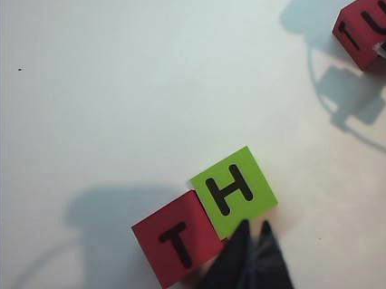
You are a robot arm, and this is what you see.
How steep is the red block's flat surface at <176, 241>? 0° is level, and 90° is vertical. 1 degree
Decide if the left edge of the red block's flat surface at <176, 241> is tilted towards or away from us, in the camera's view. Away from us
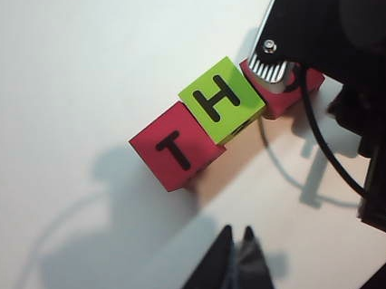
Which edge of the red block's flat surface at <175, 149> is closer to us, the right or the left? The right edge
